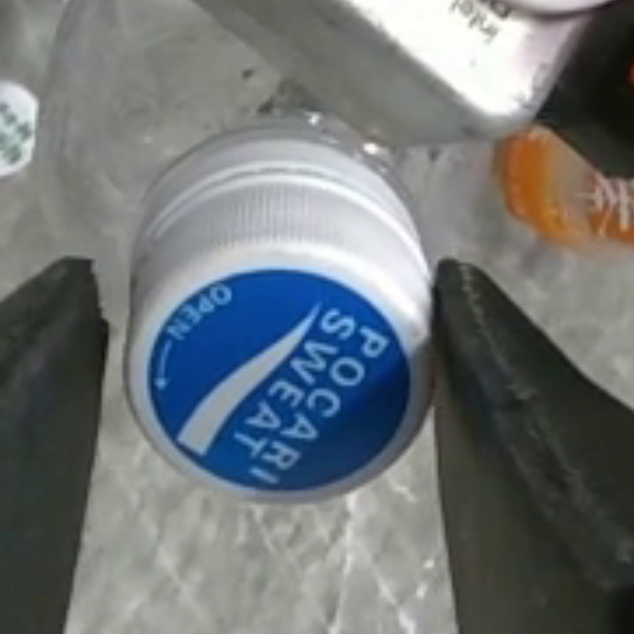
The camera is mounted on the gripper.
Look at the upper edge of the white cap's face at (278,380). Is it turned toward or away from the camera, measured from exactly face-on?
Toward

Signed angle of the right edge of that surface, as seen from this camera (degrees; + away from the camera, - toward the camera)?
-2

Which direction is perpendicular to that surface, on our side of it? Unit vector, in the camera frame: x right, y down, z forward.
(0.00, 0.53, -0.85)

